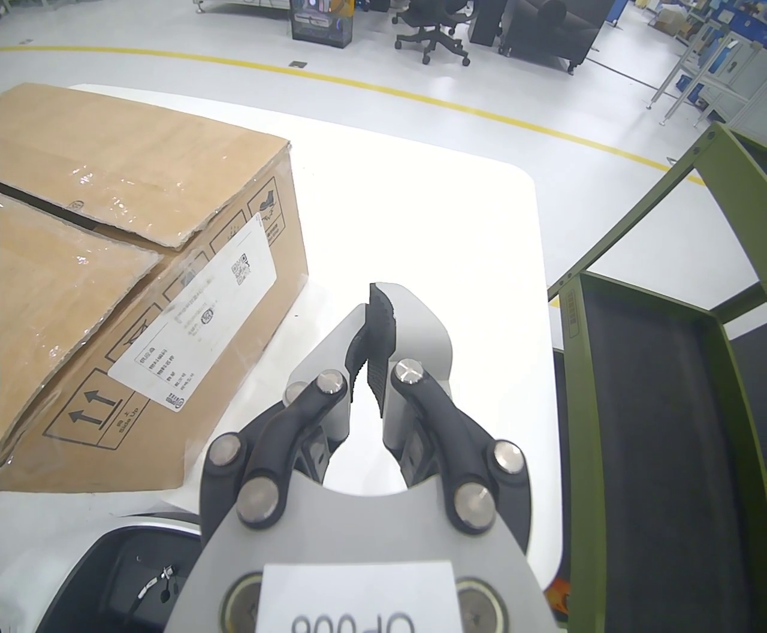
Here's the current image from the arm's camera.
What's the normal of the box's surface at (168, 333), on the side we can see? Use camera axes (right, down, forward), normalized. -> [0.94, 0.35, -0.07]
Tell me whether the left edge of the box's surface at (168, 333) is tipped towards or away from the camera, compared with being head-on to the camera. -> towards the camera
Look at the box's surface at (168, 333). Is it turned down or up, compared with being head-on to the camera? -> down
